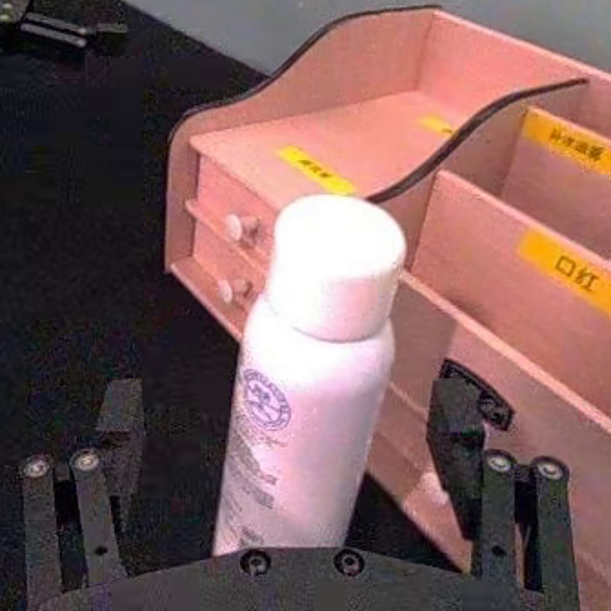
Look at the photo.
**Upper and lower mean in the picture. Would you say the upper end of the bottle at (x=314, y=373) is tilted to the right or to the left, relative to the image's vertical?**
To the right

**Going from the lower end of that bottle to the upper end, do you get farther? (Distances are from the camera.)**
No

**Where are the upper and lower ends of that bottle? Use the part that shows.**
(x=349, y=197) and (x=274, y=570)

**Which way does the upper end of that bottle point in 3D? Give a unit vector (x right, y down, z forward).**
x=0.16, y=-0.83, z=-0.54

